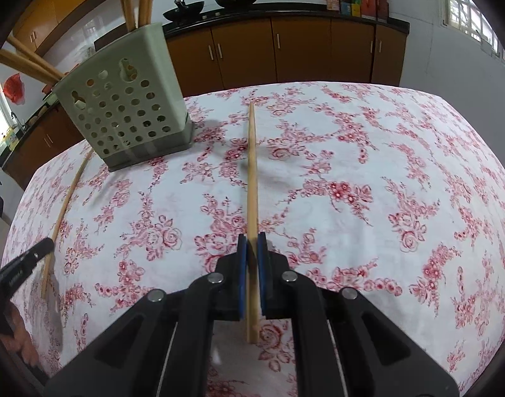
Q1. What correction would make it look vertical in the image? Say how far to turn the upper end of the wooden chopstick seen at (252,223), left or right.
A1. 0°.

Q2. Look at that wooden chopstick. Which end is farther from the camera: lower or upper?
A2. The upper end.

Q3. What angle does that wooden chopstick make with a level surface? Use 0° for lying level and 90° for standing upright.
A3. 0°.

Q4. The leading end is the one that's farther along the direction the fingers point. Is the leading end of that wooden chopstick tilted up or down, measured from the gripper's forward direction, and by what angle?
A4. Up by 38°.

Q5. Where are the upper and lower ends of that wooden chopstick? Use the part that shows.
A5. (251,102) and (253,343)

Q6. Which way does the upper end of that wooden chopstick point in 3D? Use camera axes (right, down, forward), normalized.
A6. (-0.01, -0.81, 0.58)

